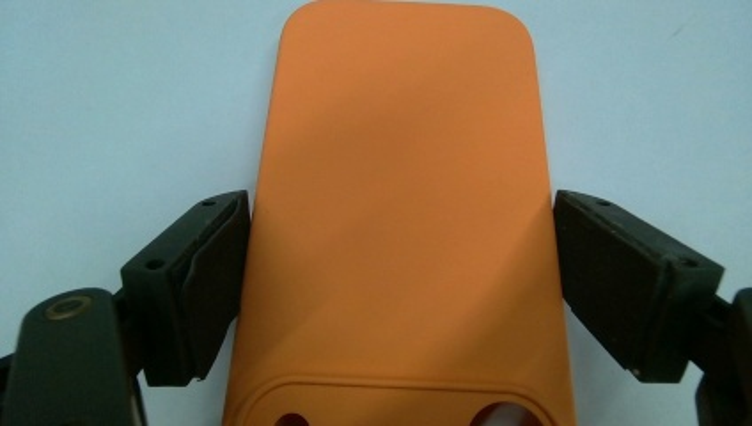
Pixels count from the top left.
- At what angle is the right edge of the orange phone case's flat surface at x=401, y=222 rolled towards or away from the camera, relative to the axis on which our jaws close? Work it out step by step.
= Normal (right, down, forward): x=0.01, y=-0.33, z=-0.94
Line between the fingertips: x=1.00, y=0.00, z=0.00
Result: 0°.
